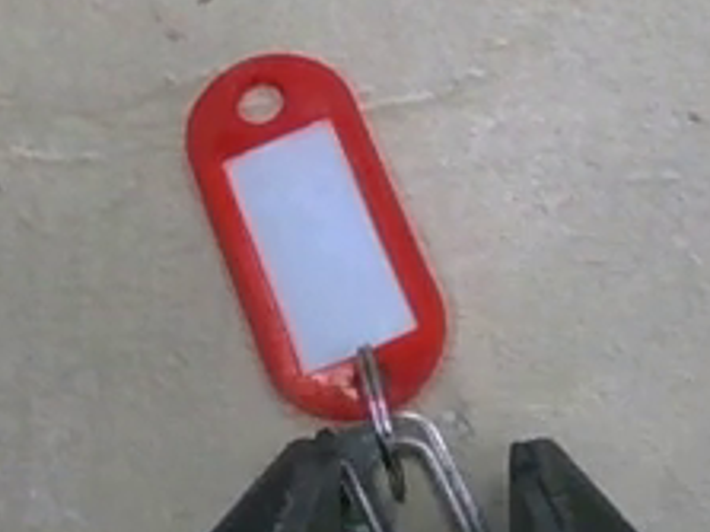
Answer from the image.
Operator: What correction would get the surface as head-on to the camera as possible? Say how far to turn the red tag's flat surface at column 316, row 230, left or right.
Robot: Turn it 9° right
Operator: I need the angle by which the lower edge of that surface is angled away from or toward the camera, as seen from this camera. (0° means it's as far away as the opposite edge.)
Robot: 22° toward
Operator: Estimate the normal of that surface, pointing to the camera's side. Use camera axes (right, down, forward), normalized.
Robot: x=-0.13, y=-0.35, z=-0.93
